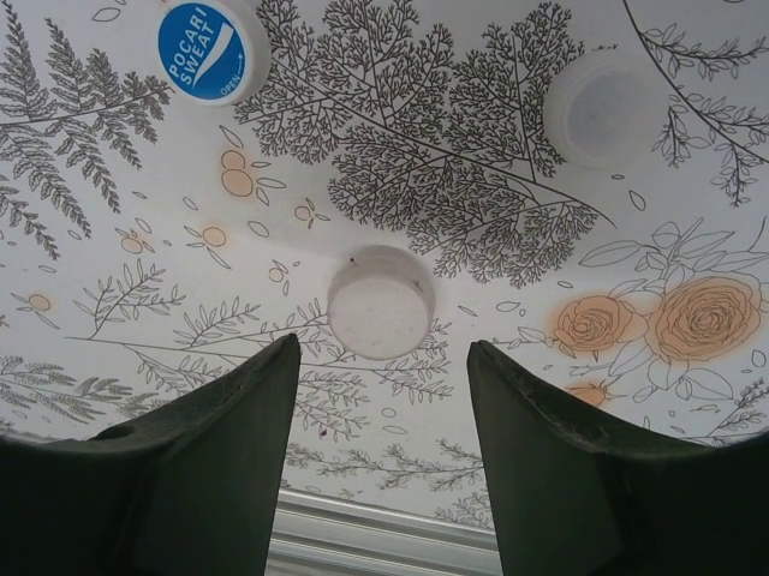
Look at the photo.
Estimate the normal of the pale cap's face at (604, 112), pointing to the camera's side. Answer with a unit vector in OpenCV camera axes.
(-0.08, 0.51, -0.86)

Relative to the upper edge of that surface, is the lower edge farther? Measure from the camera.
yes

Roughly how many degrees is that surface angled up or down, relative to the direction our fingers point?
up by 19 degrees

